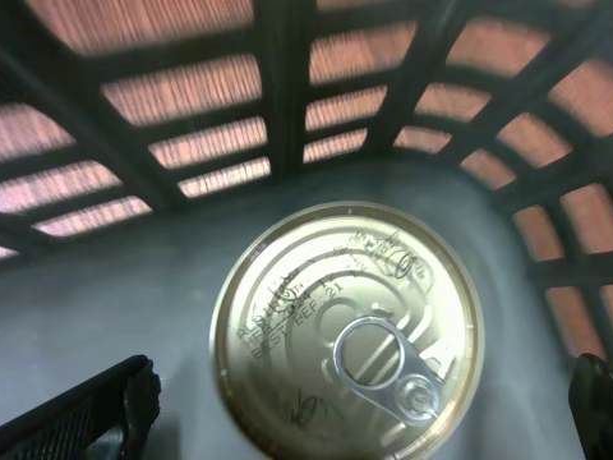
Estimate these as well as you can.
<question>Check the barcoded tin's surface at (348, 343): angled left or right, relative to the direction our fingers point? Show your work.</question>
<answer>Normal (right, down, forward): [0.05, -0.16, -0.99]
Fingers: [0.13, -0.44, 0.89]
Result: right</answer>
